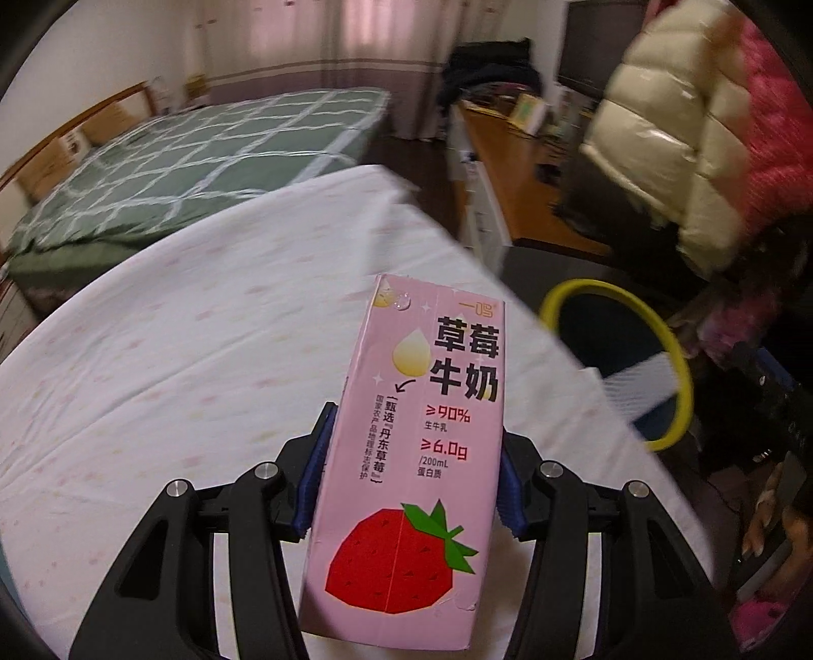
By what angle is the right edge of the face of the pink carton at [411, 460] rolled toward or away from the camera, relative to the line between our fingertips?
away by 4°
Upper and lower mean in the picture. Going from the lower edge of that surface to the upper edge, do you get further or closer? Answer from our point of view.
further
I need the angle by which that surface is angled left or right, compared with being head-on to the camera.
right by 6°
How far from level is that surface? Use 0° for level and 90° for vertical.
1°
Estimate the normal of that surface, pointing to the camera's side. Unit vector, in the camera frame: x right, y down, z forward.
[0.09, -0.58, -0.81]
